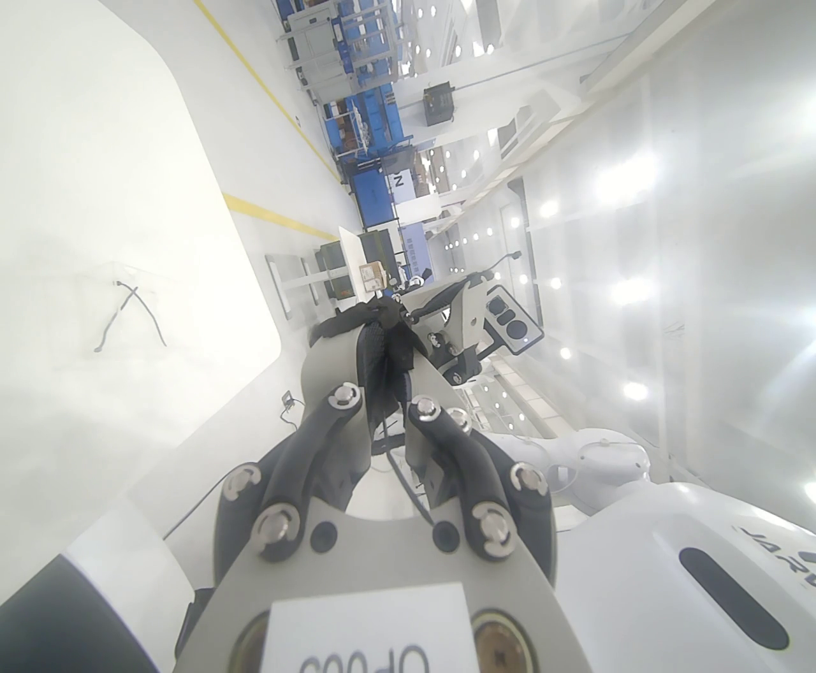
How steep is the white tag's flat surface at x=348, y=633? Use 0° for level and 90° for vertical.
78°
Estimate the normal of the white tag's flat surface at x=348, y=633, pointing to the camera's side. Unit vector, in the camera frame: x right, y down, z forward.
(-0.02, -0.79, -0.62)
